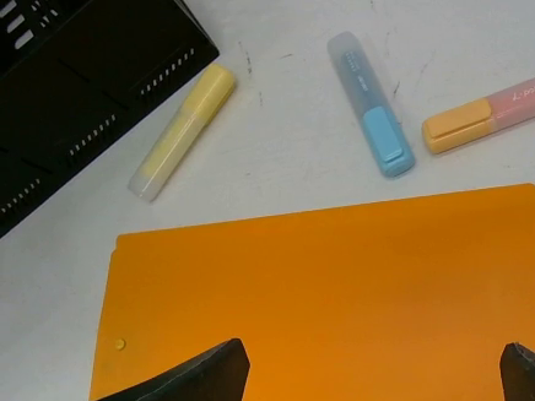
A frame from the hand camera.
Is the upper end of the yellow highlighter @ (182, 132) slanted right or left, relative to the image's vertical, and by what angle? right by 36°
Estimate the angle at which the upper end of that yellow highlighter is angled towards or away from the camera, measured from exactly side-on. towards by 1°
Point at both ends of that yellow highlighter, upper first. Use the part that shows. (227, 69) and (137, 194)
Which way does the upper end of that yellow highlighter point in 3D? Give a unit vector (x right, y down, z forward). x=0.59, y=-0.81, z=-0.03
